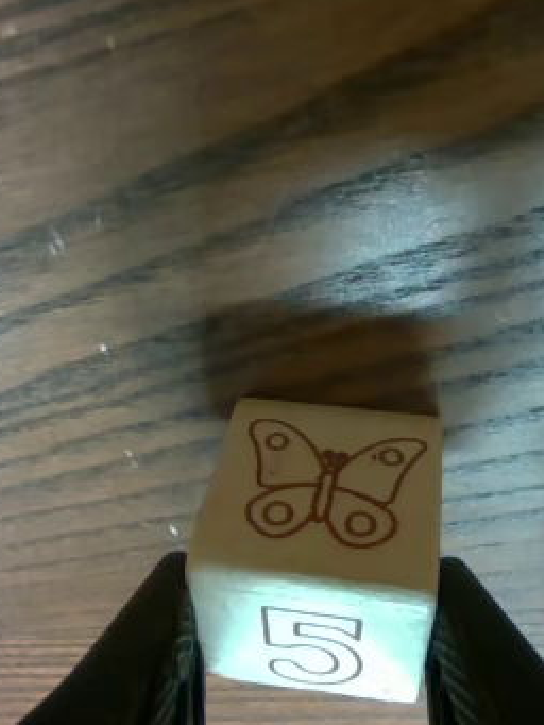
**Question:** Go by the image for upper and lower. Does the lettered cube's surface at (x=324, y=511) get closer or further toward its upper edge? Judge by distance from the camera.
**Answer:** Further.

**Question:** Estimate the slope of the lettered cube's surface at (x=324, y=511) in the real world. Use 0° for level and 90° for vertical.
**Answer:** 89°.

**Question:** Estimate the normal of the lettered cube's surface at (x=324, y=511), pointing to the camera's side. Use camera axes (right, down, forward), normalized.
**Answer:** (-0.06, -0.74, -0.67)

